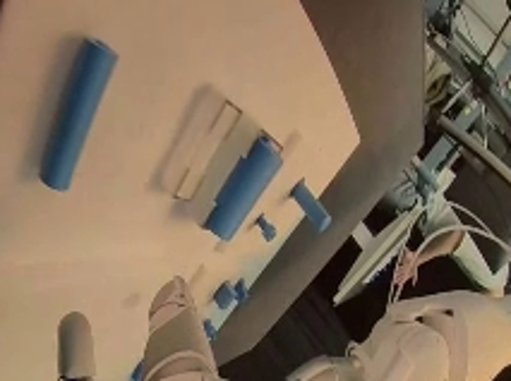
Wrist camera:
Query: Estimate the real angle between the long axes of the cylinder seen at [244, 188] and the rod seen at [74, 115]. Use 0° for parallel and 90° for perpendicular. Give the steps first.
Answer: Ends: upper [275, 141]; lower [213, 234]
Axis, lower to upper (right, down, forward): (0.63, -0.75, -0.22)
Other ends: upper [102, 42]; lower [50, 187]
Other axis, lower to upper: (0.60, -0.80, -0.06)
Result: 9 deg
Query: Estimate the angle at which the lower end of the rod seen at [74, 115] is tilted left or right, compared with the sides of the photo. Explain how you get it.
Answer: Ends: lower [50, 187]; upper [102, 42]
Result: 20 deg left
